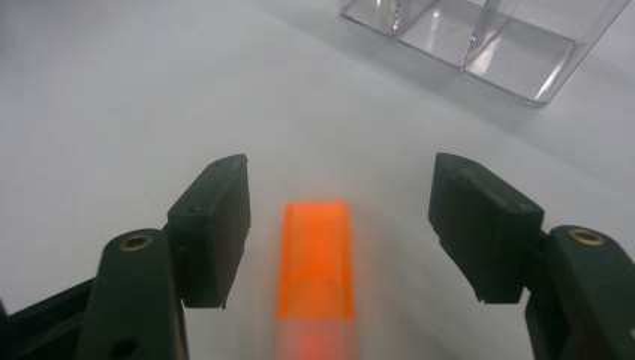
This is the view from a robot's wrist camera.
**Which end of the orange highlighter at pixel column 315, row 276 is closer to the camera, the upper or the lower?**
lower

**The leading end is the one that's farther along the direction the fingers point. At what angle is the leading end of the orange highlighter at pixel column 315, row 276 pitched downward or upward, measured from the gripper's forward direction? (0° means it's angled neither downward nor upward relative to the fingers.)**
44 deg up

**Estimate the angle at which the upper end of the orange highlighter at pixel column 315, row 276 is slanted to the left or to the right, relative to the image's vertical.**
1 deg right

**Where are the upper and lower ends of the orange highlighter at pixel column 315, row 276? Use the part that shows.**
column 316, row 203 and column 314, row 359

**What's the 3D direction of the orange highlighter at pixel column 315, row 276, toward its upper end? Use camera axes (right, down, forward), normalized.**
[0.01, -0.88, 0.48]

